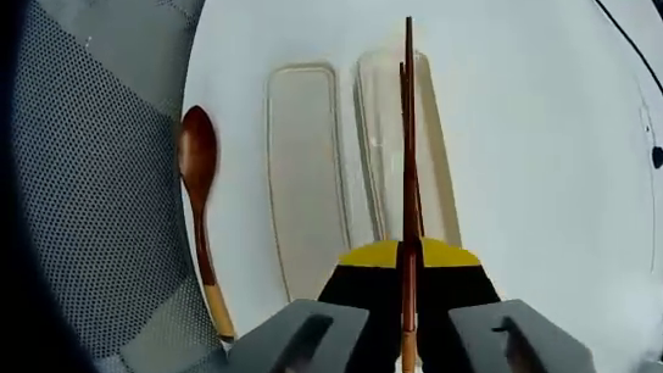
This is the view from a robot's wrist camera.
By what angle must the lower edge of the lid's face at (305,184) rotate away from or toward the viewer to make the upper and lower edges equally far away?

turn it 2° away from the viewer

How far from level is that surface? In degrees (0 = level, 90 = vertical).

0°

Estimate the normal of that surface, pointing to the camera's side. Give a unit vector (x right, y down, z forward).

(-0.06, -0.03, -1.00)

